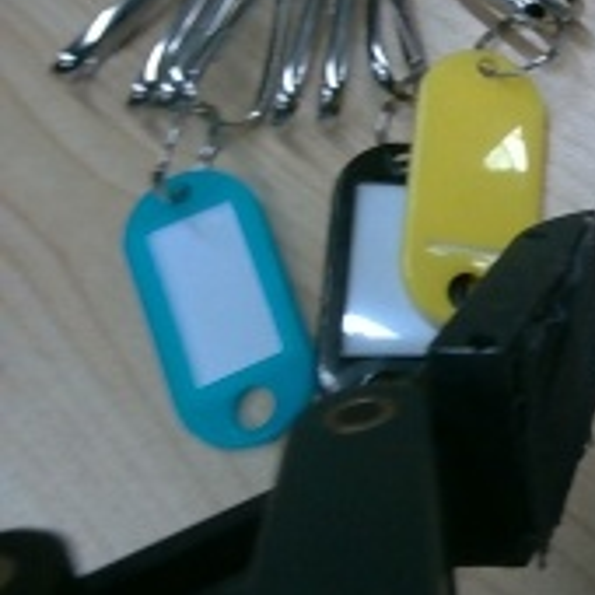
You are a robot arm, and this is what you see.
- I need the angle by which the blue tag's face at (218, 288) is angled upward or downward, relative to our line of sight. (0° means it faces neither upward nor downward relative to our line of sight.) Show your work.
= Normal (right, down, forward): (-0.43, -0.19, -0.88)
Result: 14 degrees up
